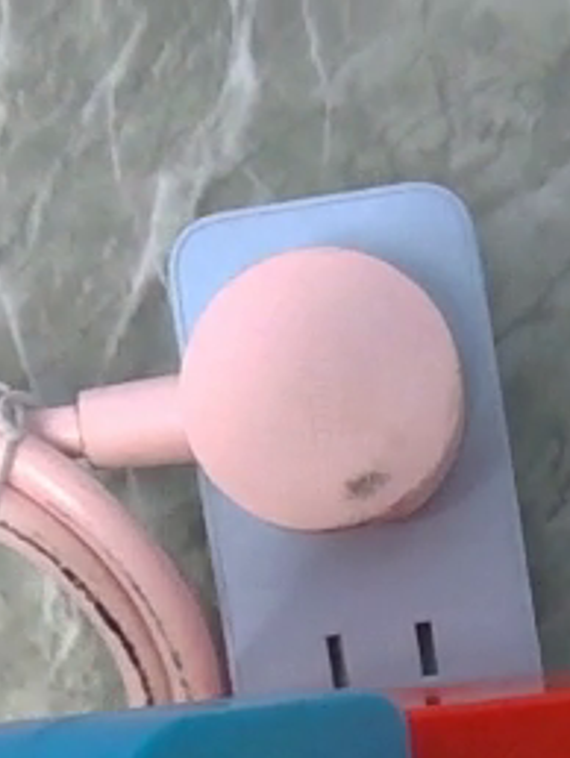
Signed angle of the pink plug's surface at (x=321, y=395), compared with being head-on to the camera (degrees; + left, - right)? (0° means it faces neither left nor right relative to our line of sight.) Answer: 6
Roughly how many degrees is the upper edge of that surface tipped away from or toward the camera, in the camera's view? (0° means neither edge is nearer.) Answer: Away by 10°
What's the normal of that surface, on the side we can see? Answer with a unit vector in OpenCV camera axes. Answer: x=-0.12, y=-0.18, z=-0.98
